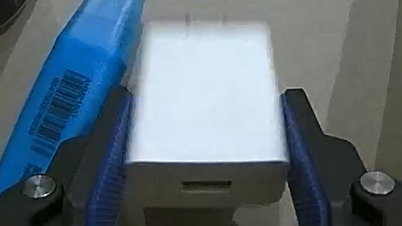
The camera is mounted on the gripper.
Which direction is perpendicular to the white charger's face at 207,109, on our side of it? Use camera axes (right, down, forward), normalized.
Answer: [0.03, -0.61, -0.79]
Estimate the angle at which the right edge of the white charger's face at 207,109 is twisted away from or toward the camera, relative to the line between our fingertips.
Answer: 2° away from the camera.
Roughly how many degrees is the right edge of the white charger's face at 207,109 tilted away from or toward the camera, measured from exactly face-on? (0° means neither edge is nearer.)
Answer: 3° away from the camera.
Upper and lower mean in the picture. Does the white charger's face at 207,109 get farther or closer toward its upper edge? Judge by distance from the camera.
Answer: Farther.
